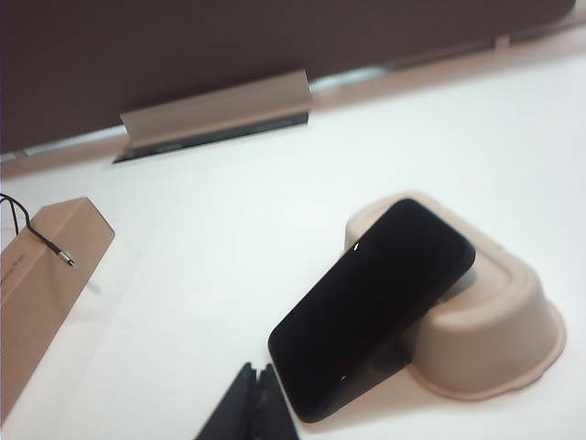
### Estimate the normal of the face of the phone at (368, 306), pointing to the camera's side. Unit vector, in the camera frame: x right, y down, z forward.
[-0.62, -0.52, -0.58]

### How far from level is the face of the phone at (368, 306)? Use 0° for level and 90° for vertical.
25 deg

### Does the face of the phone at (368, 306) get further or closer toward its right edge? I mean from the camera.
closer

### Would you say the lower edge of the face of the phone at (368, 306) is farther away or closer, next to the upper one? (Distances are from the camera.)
closer

